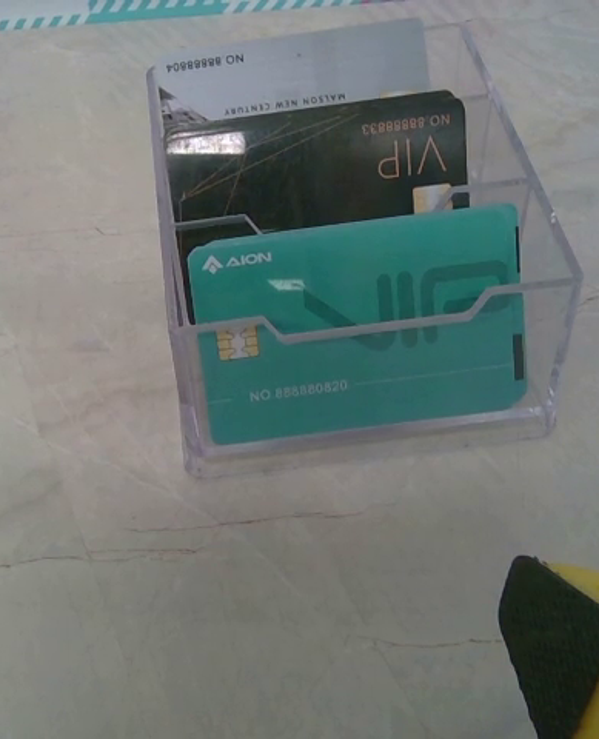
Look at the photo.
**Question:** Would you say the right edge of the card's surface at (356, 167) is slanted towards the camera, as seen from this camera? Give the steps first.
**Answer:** Normal (right, down, forward): [0.10, 0.15, -0.98]
Result: No.

